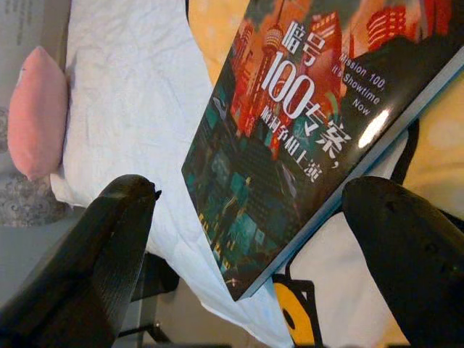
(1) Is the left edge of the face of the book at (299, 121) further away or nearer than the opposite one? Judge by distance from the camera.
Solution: Further away.
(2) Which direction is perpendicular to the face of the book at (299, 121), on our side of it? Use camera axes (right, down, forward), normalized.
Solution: [-0.83, -0.01, -0.55]
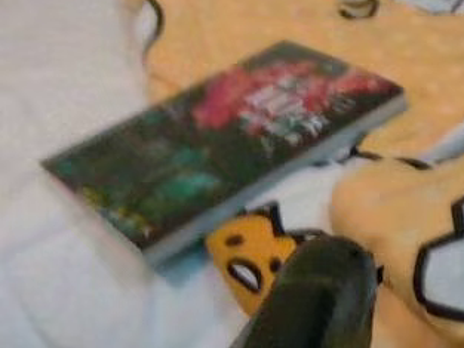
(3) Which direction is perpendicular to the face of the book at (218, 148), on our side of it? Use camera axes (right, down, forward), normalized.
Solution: [-0.31, -0.79, -0.53]
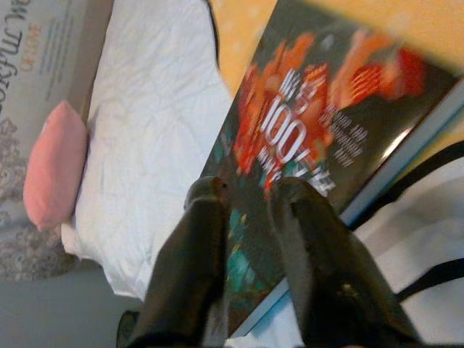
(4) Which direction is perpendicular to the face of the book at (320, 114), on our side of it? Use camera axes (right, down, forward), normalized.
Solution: [-0.87, -0.13, -0.47]
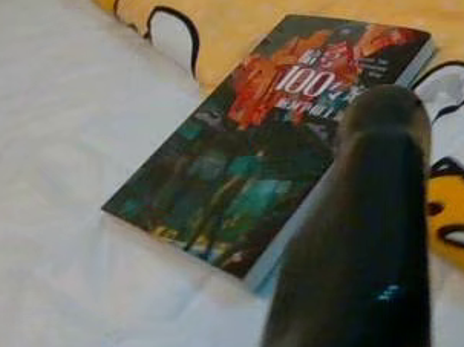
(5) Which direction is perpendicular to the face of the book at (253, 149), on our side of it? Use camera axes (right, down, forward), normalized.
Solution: [-0.49, -0.63, -0.61]
